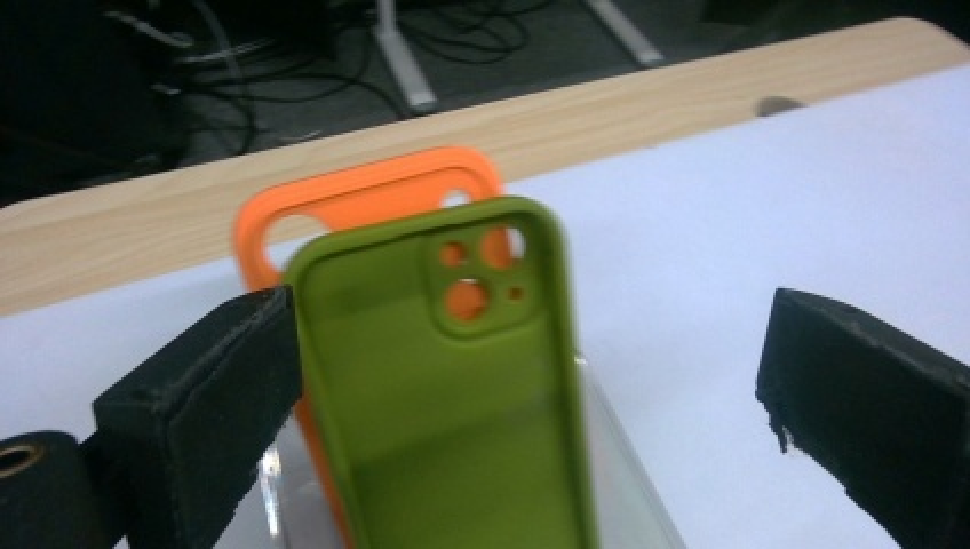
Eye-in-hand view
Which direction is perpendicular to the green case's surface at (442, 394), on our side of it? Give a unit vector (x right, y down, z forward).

[0.27, 0.19, -0.95]

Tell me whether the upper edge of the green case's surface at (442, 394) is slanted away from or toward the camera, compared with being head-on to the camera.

toward

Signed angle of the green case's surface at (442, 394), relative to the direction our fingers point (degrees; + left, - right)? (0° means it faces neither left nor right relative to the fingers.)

-16

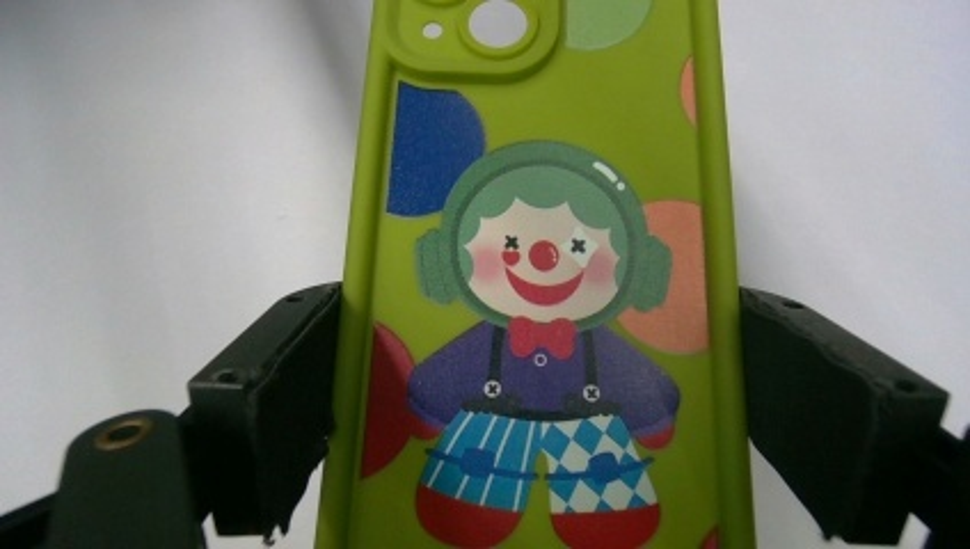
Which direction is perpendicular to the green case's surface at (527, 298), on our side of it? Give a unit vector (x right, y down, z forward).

[-0.03, -0.21, -0.98]

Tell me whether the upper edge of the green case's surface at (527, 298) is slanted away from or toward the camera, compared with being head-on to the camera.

away

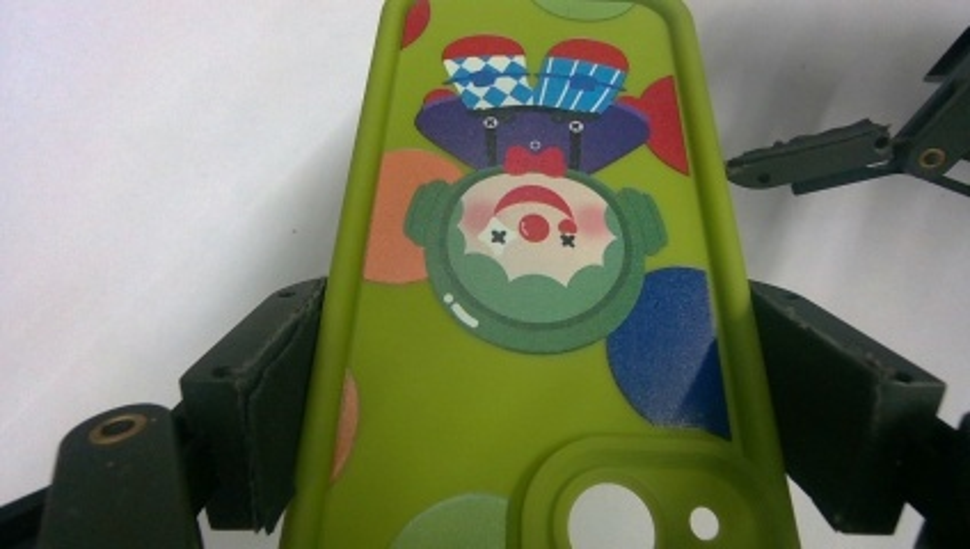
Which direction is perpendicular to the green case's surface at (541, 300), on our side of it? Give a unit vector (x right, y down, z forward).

[-0.01, -0.44, -0.90]

